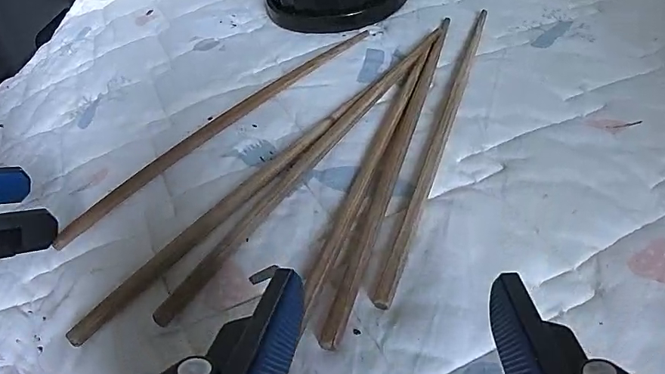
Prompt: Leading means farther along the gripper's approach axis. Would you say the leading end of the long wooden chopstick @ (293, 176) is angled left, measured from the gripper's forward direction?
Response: No.

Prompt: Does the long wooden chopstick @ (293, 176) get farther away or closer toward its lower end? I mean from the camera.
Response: Closer.

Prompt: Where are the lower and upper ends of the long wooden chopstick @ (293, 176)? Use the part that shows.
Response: (156, 322) and (437, 35)

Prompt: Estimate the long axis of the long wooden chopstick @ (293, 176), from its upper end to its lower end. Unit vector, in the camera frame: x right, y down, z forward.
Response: [-0.61, 0.67, -0.43]

